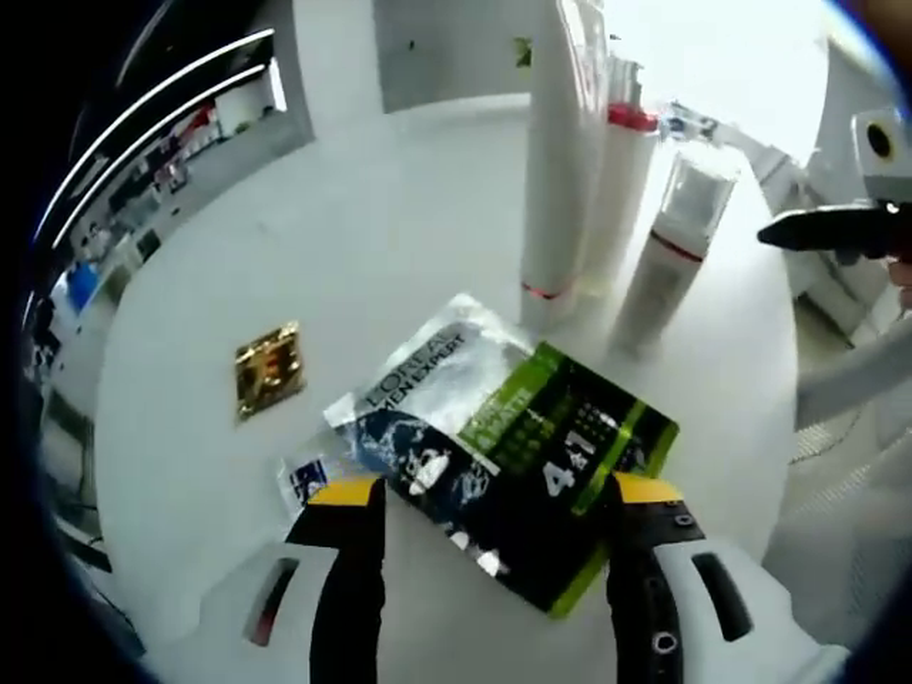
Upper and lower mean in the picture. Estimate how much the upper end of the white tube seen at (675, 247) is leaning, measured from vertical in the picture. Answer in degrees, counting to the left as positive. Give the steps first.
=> Ends: upper (708, 143); lower (628, 349)
Result: -21
